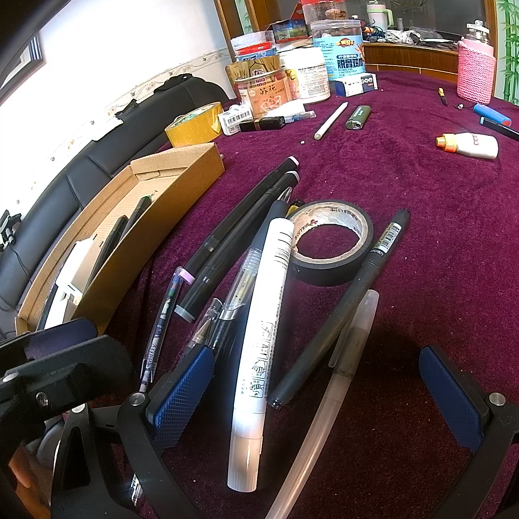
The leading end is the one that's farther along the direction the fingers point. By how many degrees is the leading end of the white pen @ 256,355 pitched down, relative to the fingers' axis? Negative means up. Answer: -50
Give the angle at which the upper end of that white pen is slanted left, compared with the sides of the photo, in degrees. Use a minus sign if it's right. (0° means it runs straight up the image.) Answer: -9
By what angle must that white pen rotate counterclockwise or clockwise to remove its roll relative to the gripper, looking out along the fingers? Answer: Turn it 8° counterclockwise
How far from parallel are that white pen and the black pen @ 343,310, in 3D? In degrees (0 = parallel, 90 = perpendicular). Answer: 28°
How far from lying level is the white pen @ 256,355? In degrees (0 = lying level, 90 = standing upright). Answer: 8°
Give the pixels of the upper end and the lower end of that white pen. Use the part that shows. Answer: 284,218 and 240,491
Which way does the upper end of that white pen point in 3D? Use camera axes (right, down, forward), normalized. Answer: x=0.21, y=-0.87, z=0.44
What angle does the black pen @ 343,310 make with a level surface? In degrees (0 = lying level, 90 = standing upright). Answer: 1°
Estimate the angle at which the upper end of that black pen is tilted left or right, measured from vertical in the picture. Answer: 34° right
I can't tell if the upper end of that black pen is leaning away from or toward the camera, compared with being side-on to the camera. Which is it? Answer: Away from the camera
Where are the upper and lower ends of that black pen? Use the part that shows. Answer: 407,210 and 273,407
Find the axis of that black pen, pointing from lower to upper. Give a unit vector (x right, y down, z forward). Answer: x=0.64, y=-0.71, z=0.27
